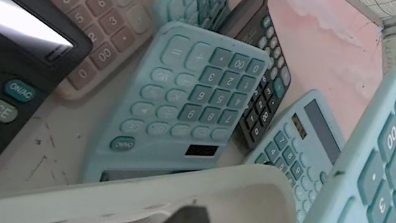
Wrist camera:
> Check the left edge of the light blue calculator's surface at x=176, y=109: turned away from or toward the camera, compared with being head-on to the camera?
Toward the camera.
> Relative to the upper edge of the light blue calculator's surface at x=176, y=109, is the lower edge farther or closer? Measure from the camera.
Farther.
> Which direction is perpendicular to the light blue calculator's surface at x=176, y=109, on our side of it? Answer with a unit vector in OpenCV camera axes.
[0.49, 0.52, -0.70]
